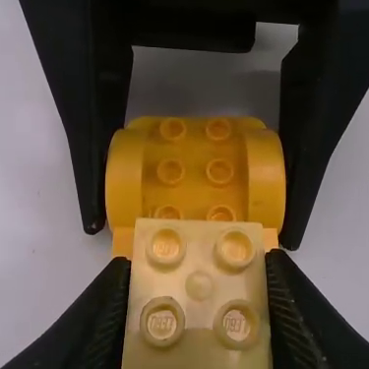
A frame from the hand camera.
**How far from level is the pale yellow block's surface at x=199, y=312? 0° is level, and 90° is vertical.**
3 degrees

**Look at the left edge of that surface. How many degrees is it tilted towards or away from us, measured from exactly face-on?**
towards us by 2 degrees

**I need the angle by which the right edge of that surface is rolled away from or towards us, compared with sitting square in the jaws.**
away from us by 2 degrees

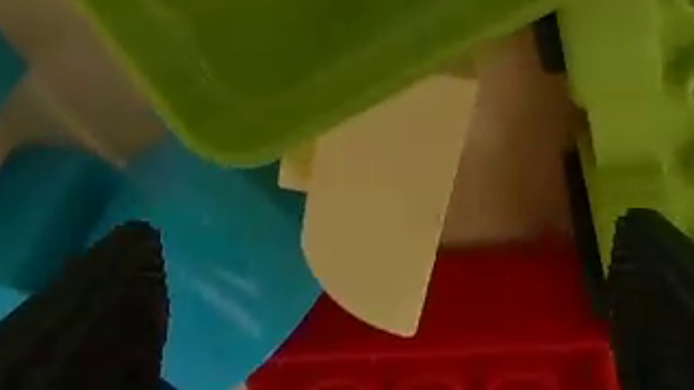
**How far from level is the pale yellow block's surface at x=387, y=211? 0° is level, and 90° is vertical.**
10 degrees

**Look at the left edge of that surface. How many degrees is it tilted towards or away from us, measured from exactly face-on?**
away from us by 3 degrees

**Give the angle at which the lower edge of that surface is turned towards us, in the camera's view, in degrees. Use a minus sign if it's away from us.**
-34

